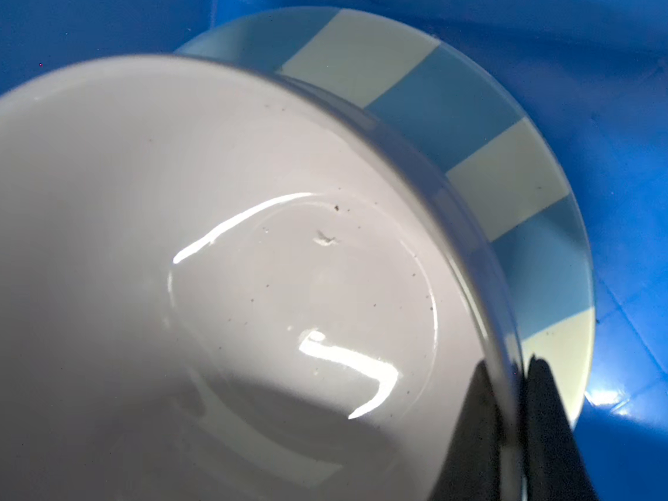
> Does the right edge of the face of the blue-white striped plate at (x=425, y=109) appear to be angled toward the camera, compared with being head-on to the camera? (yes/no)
Yes
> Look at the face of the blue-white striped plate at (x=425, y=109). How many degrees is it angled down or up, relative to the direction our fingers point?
Up by 20°
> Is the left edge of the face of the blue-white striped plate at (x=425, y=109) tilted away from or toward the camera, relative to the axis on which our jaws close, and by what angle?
Away by 7°
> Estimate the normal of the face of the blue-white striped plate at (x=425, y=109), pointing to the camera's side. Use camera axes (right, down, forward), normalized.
x=-0.50, y=0.30, z=-0.81
